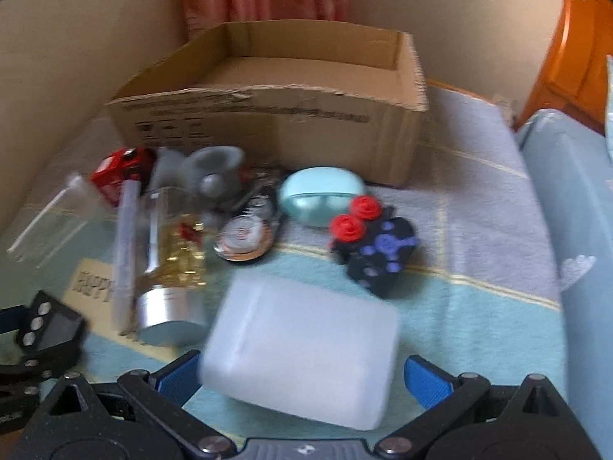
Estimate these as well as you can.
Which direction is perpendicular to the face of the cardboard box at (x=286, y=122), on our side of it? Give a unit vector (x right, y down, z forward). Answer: (-0.19, 0.77, -0.61)
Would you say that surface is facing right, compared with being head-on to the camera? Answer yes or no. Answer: No.
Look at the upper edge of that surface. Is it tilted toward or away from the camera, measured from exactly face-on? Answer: Toward.
